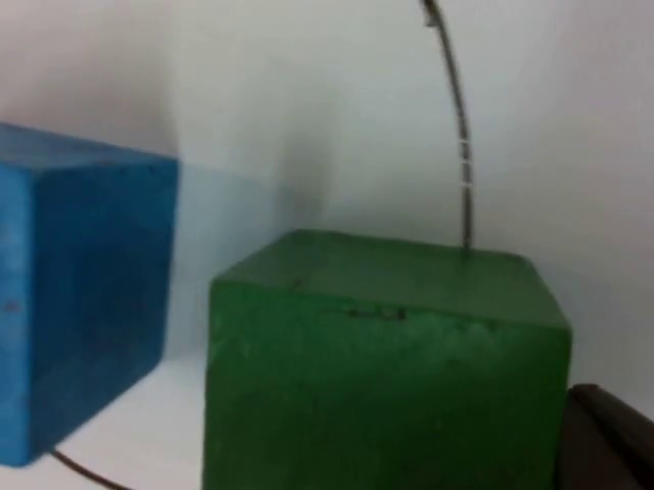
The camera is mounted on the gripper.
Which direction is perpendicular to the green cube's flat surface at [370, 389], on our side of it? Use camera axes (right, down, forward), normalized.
(-0.20, 0.11, -0.97)

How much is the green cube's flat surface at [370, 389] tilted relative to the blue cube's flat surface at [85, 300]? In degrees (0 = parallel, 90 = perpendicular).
88°

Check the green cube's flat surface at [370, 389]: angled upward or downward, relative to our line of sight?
down

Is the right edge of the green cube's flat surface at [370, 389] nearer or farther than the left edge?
nearer

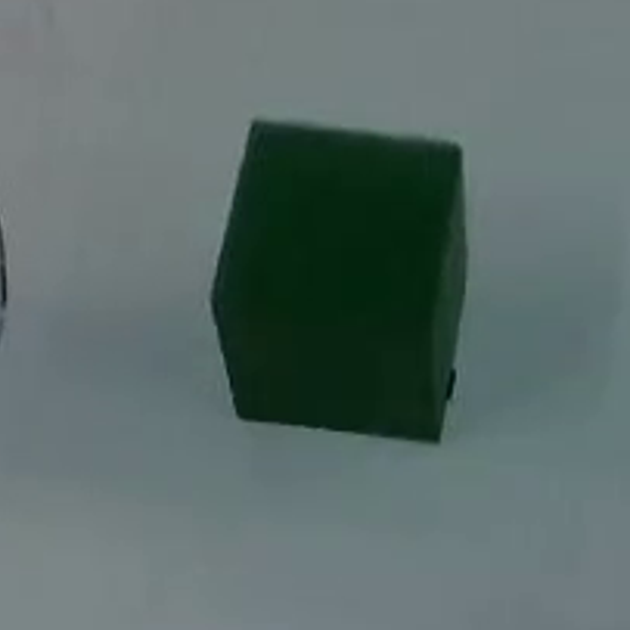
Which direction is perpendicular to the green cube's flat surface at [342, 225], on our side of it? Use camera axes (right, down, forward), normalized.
(-0.11, -0.50, -0.86)

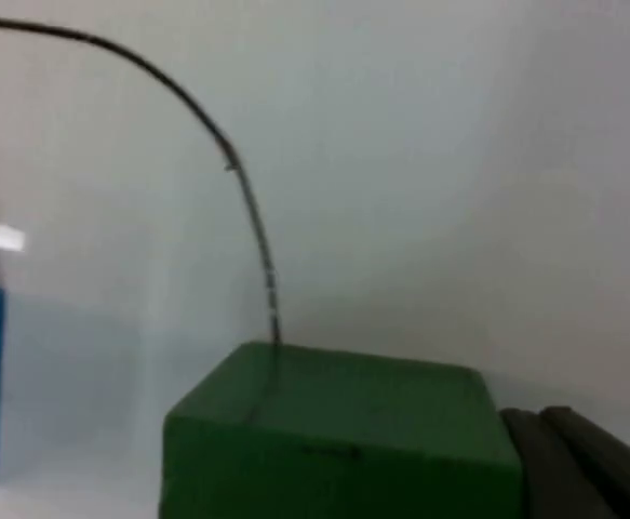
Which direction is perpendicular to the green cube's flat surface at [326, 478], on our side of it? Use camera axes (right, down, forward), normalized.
(-0.15, -0.07, -0.99)

